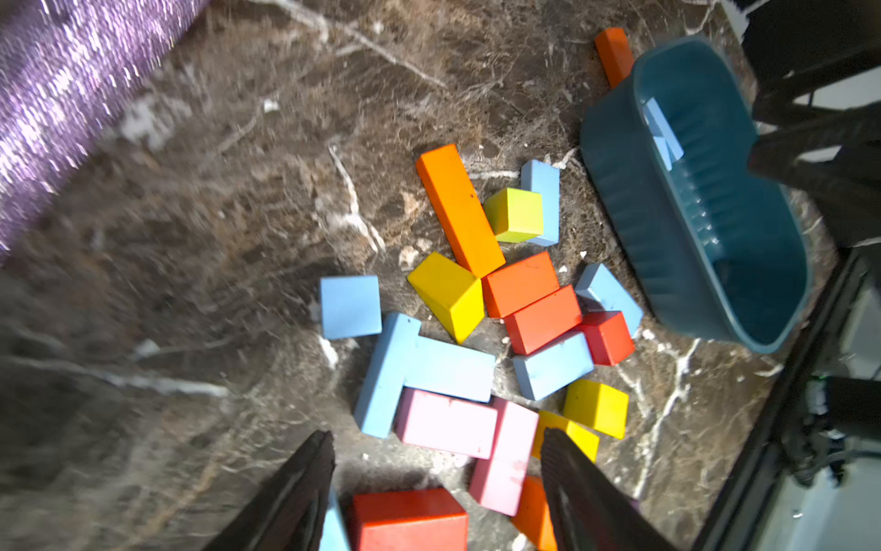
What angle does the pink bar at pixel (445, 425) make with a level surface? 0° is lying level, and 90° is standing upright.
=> 0 deg
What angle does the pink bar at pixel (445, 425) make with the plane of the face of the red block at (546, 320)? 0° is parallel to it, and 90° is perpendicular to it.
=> 0 deg
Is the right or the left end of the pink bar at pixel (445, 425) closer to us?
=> left
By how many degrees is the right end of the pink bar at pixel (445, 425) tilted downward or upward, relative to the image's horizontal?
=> down by 14 deg
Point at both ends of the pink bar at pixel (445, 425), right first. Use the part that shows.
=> (495, 437) and (397, 413)
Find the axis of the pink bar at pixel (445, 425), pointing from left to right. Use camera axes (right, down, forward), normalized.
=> (0.87, 0.34, 0.34)
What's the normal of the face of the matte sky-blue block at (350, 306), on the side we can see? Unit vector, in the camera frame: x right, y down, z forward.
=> (0.39, -0.11, -0.92)
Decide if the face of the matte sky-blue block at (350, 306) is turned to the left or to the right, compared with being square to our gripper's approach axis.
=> right
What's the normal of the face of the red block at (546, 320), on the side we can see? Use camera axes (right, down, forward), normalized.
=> (0.40, -0.12, -0.91)
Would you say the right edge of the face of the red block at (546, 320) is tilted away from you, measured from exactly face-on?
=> yes
